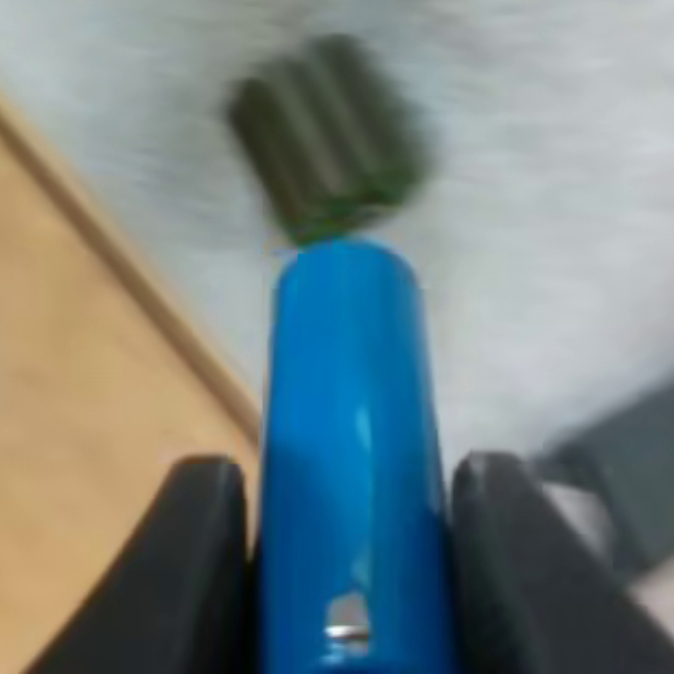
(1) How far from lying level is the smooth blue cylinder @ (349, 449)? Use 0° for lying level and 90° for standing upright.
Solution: 45°
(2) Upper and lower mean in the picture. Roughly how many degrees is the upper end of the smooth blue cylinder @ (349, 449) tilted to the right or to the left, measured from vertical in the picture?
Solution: 0°
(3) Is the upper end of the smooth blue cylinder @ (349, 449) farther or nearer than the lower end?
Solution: farther
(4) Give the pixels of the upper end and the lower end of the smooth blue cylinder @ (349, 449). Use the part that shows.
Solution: (349, 241) and (350, 673)
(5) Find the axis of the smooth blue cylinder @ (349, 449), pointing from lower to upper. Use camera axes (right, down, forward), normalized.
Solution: (0.01, -0.58, 0.81)
